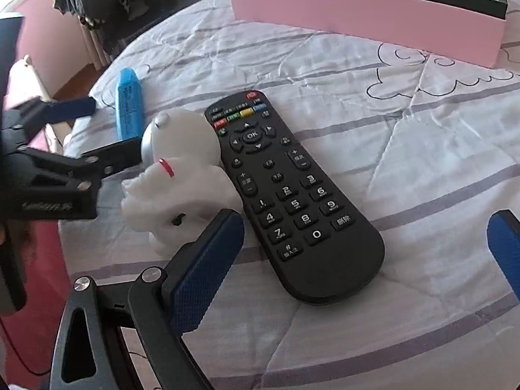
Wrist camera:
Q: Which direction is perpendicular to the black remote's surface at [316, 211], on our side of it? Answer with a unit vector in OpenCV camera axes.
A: x=-0.23, y=-0.57, z=-0.79
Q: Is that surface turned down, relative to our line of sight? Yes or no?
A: no
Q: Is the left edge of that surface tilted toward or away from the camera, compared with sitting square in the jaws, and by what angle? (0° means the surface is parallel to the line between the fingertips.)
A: toward the camera by 1°
